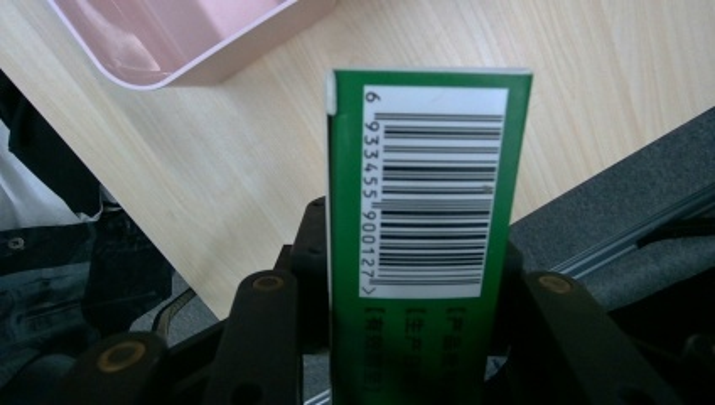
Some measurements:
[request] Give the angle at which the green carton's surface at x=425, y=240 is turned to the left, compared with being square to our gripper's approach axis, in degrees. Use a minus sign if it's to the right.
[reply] -1
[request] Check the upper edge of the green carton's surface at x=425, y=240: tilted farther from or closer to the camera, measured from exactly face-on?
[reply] Closer
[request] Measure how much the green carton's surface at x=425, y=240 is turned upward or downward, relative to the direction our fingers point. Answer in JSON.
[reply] {"direction": "none", "degrees": 0}
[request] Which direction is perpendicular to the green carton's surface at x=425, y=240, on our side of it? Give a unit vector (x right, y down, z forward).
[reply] x=0.03, y=0.31, z=-0.95
